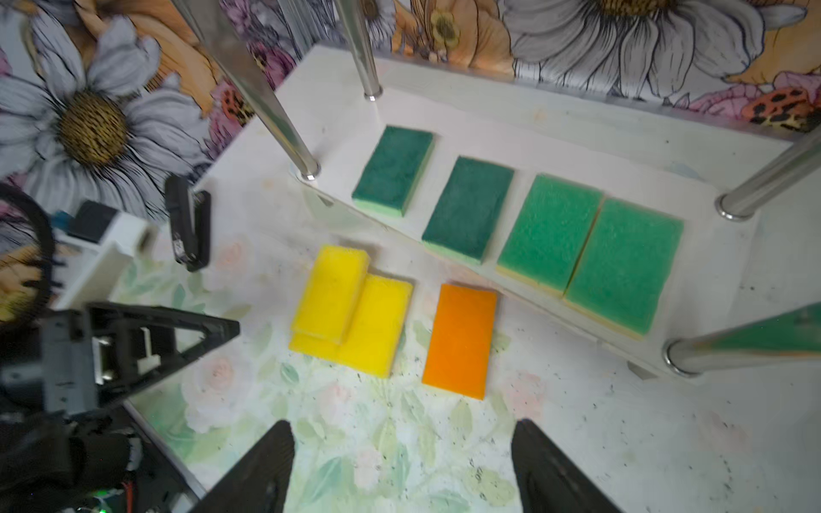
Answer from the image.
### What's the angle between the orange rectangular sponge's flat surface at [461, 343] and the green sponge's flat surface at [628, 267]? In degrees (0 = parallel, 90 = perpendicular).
1°.

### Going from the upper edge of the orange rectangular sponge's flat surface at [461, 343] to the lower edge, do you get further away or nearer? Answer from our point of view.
Nearer.

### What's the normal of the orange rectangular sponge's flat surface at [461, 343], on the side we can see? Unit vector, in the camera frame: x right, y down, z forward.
(-0.19, -0.43, -0.88)

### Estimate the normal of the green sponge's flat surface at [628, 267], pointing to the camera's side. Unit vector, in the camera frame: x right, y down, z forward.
(-0.19, -0.42, -0.89)

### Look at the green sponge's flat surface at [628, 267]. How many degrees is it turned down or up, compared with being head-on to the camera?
25° up.

